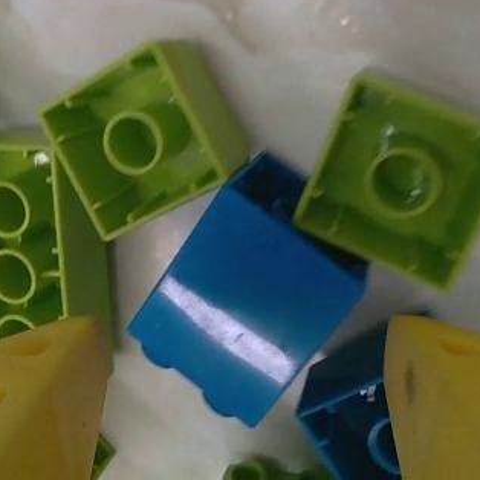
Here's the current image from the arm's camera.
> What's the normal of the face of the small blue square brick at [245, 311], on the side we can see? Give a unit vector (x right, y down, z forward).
(-0.29, 0.33, -0.90)
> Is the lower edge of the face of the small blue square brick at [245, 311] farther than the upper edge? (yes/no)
Yes
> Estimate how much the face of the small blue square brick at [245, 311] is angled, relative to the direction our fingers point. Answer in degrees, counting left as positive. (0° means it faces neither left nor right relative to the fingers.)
17
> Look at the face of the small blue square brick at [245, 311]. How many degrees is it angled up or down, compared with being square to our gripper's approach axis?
Up by 17°
